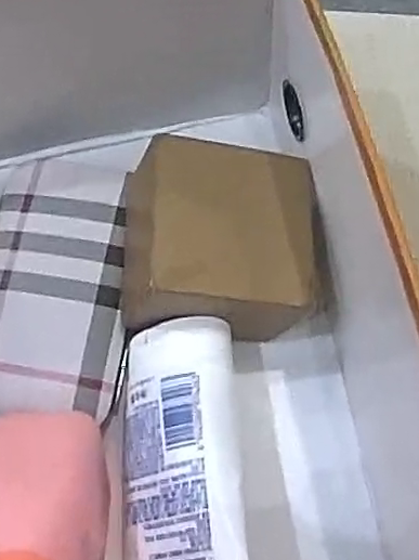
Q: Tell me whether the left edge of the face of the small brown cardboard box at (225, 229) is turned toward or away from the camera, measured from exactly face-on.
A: Toward.
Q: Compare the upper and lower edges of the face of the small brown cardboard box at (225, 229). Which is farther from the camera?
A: Upper.
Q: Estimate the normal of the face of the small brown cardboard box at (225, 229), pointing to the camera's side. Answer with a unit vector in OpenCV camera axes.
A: (0.17, -0.50, -0.85)
